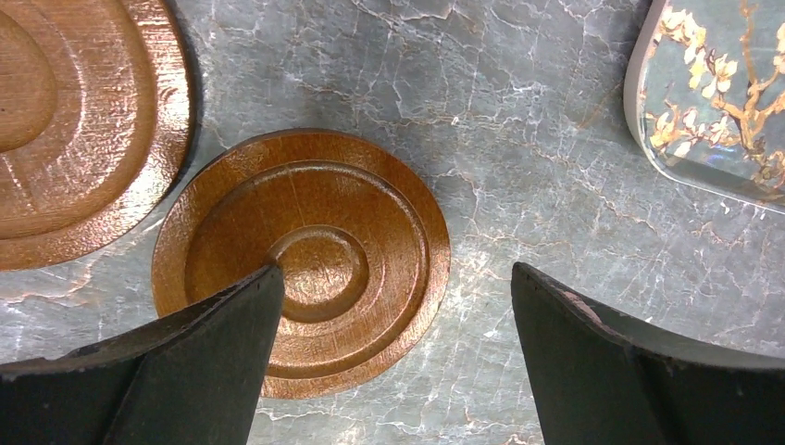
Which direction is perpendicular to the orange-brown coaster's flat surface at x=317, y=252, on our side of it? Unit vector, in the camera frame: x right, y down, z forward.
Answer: x=0.25, y=0.27, z=-0.93
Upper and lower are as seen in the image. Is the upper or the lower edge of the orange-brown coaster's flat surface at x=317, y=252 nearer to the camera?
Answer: Upper
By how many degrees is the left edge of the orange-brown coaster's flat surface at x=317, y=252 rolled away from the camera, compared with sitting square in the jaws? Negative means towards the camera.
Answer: -15
